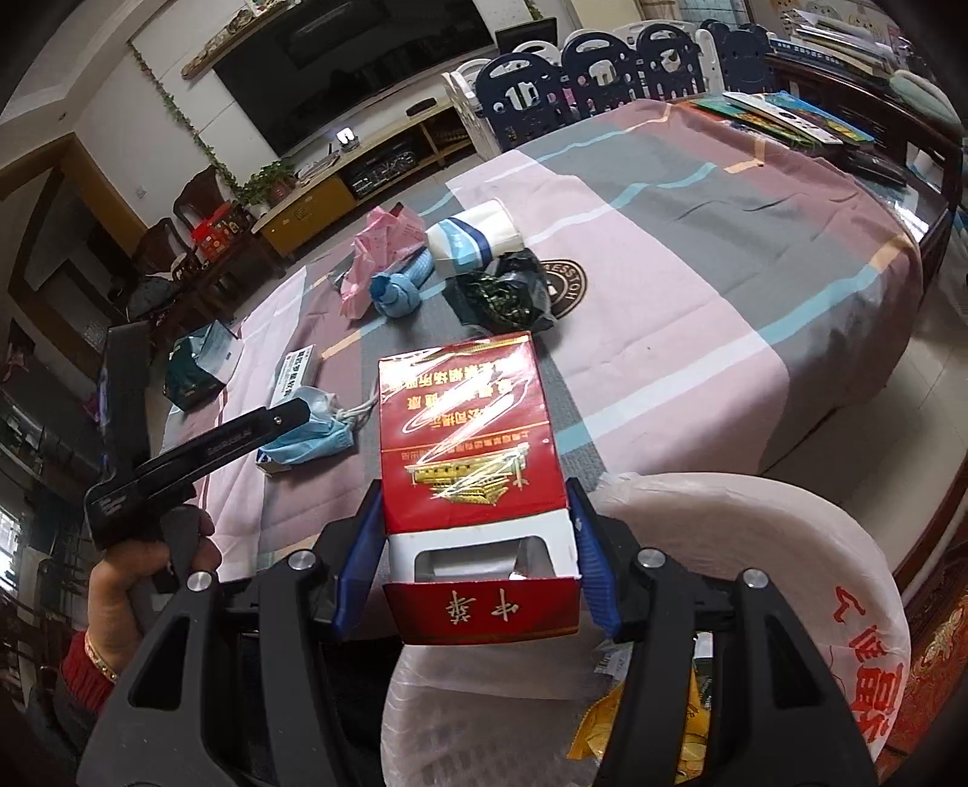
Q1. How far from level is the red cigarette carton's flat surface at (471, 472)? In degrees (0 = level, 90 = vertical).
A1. 17°

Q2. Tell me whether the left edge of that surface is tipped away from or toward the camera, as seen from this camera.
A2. Away from the camera

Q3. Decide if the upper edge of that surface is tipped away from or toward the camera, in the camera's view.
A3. Away from the camera

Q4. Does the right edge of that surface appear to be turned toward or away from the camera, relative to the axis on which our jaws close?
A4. Toward the camera

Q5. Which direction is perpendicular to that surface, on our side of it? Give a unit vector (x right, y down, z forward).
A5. [-0.15, -0.42, -0.89]

